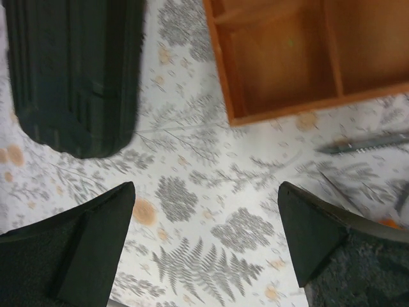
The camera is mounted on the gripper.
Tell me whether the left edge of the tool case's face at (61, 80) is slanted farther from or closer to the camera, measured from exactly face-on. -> Farther
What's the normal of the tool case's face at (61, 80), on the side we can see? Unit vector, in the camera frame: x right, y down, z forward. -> (-0.38, 0.23, -0.90)
